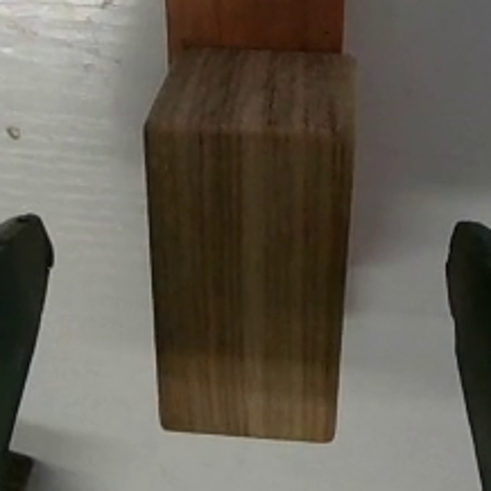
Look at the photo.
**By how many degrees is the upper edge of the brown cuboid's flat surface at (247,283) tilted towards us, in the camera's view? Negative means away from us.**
36

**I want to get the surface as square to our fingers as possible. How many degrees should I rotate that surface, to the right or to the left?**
Turn it 3 degrees right.

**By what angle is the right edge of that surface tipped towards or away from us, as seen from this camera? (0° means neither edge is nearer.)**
6 degrees towards.

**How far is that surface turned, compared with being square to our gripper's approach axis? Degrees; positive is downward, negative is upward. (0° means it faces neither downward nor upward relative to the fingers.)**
-24

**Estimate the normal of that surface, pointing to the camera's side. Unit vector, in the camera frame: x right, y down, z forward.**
[-0.09, 0.56, -0.83]

